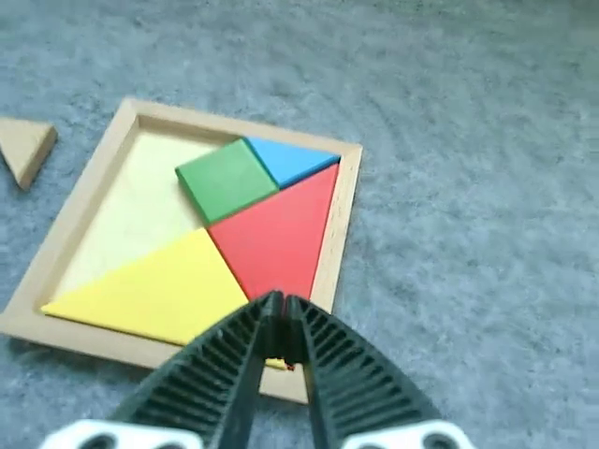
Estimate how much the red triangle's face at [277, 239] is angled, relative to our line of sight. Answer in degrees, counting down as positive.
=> -26
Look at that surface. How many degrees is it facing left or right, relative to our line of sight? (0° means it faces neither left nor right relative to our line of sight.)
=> 0°.
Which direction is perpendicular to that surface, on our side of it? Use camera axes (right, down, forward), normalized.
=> x=0.05, y=-0.47, z=-0.88
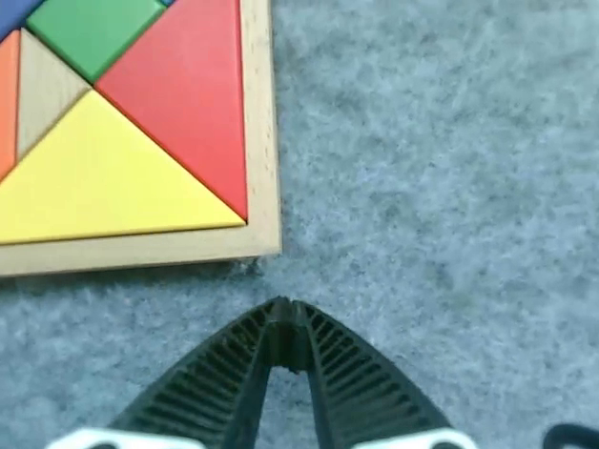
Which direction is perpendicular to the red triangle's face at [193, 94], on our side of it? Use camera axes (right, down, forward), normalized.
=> x=-0.07, y=-0.17, z=-0.98
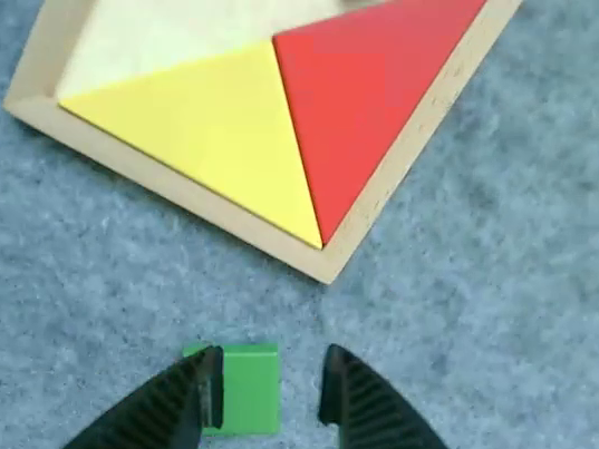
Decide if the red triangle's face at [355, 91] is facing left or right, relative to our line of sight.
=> Right.
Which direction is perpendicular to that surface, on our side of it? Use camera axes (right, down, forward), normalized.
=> x=0.11, y=0.21, z=-0.97
